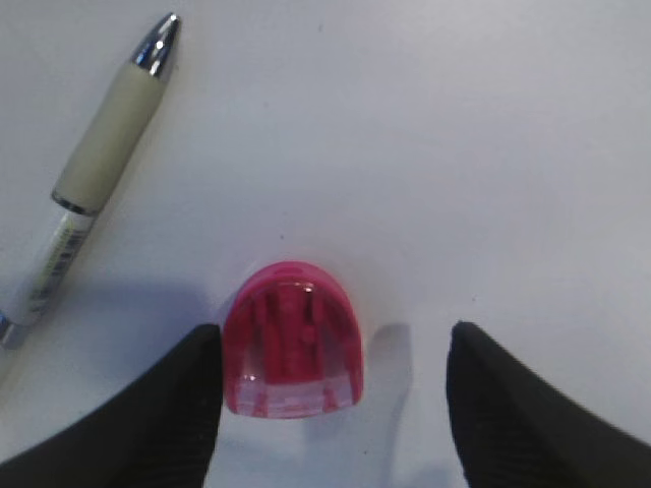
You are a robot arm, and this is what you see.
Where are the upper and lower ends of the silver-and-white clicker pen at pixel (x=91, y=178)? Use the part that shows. (x=174, y=14) and (x=2, y=355)
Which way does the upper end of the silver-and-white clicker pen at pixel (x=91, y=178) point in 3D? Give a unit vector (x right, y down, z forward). (0.48, -0.87, -0.11)
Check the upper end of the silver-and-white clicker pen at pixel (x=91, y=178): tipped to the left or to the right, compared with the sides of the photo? To the right
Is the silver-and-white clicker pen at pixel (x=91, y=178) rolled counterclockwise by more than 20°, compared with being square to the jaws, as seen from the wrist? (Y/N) N
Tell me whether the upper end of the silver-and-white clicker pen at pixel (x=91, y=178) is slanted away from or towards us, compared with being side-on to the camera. Towards us
